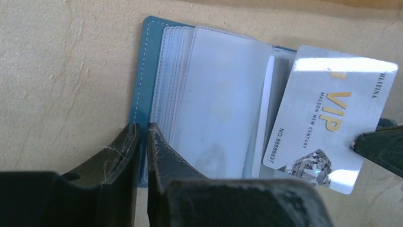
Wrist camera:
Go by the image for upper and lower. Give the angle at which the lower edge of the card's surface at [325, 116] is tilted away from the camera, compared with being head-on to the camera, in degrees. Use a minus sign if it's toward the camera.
8
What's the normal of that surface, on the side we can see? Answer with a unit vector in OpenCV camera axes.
[-0.21, 0.14, -0.97]
